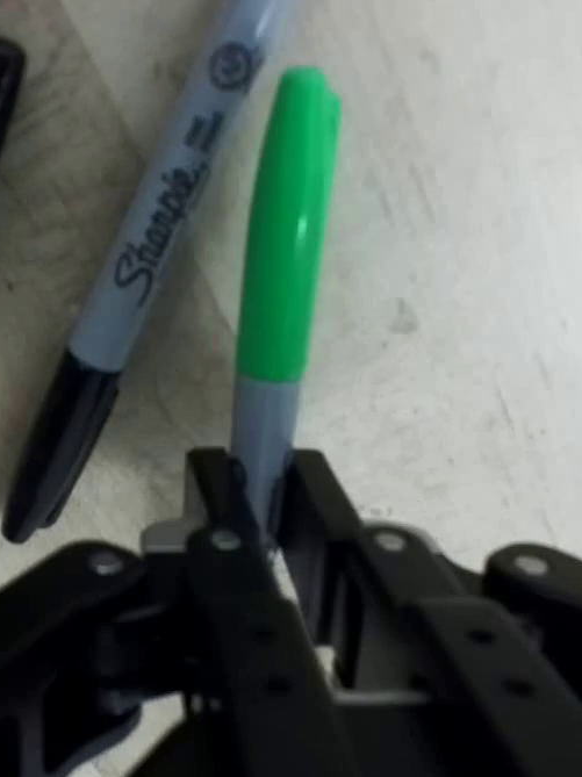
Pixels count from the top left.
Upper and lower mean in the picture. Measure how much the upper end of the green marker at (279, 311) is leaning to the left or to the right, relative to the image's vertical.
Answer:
7 degrees right
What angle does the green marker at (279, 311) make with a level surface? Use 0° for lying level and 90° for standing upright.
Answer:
8 degrees
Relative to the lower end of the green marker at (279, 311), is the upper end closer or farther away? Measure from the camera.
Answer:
closer
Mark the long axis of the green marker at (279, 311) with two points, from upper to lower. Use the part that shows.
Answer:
(308, 67) and (252, 536)
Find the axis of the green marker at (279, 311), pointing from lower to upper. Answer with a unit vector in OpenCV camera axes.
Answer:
(0.11, -0.94, -0.31)
